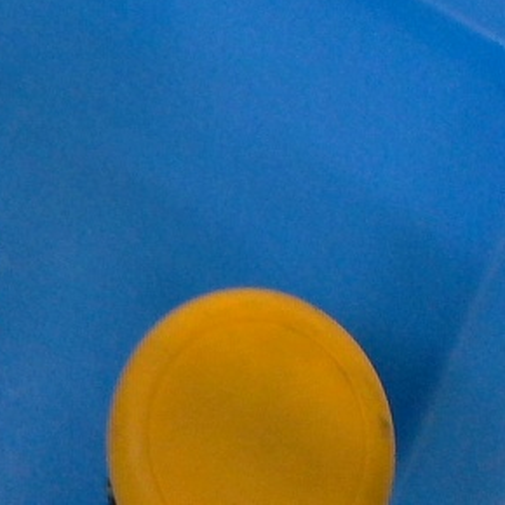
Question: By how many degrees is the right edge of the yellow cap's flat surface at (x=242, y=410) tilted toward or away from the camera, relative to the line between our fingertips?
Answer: 4° away from the camera

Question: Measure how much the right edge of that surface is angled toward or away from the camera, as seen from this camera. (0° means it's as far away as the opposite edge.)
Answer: 6° away from the camera

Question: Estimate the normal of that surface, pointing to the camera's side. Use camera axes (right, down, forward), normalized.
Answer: [0.12, -0.25, -0.96]

